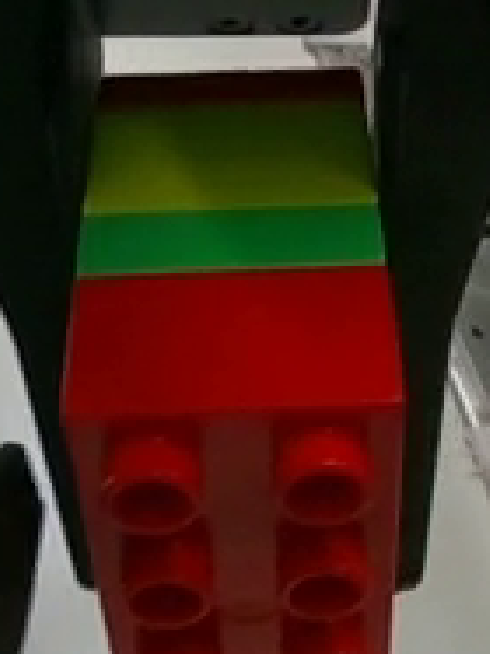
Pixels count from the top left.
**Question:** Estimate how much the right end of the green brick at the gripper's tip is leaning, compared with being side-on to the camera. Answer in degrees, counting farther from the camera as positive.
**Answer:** -3

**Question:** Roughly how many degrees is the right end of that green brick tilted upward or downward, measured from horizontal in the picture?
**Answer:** Up by 2 degrees.

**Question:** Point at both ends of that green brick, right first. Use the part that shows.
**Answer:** (x=383, y=234) and (x=77, y=245)

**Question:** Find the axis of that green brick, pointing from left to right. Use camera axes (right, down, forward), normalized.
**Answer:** (1.00, -0.04, -0.05)

